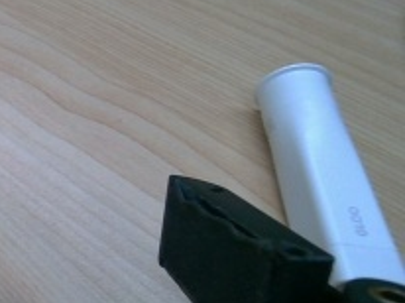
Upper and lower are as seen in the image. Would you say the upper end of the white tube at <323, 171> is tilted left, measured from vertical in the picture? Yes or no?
Yes.
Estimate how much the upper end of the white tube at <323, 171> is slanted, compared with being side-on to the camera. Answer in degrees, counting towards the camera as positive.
-31
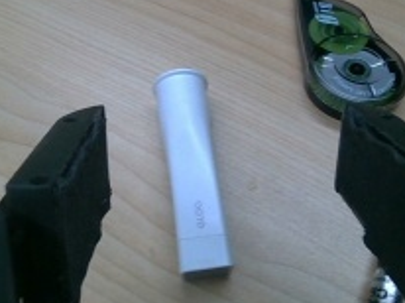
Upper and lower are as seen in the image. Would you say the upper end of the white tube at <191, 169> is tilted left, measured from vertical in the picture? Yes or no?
Yes.
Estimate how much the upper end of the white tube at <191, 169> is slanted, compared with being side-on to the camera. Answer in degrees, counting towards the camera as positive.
-25
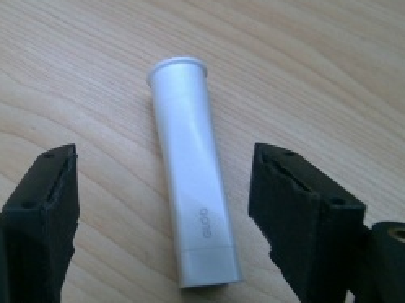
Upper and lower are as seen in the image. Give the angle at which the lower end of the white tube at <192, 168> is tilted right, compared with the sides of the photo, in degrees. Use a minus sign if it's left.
9
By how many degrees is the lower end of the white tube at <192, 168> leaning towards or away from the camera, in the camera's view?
20° towards the camera.
